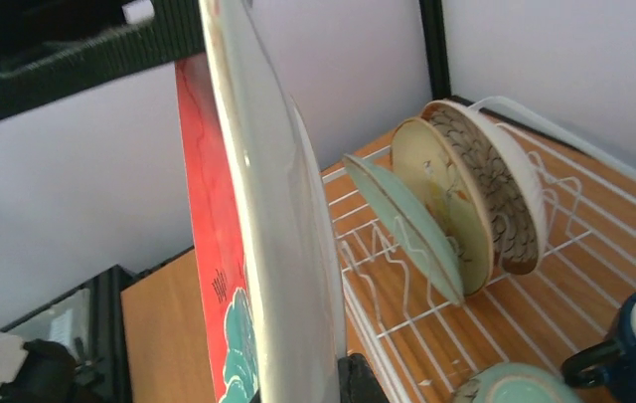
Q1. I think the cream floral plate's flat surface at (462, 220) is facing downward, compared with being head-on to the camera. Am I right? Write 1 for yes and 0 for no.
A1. 1

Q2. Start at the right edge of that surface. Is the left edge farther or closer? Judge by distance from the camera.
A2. Farther.

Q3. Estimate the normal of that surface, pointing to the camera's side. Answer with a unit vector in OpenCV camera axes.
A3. (-0.97, 0.24, -0.09)

